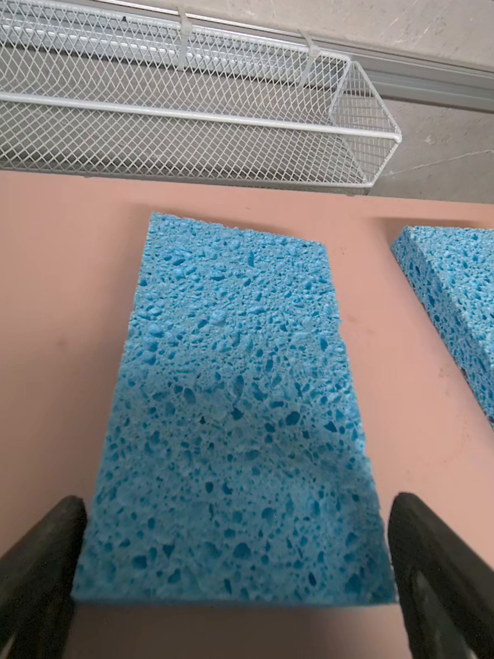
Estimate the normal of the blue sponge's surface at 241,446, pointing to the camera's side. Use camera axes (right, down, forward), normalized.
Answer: (0.19, -0.62, -0.76)
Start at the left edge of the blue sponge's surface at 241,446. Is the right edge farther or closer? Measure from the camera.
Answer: farther
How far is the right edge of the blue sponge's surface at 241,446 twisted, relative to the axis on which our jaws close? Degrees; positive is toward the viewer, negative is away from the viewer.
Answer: -10
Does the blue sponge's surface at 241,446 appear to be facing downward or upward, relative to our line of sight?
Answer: up
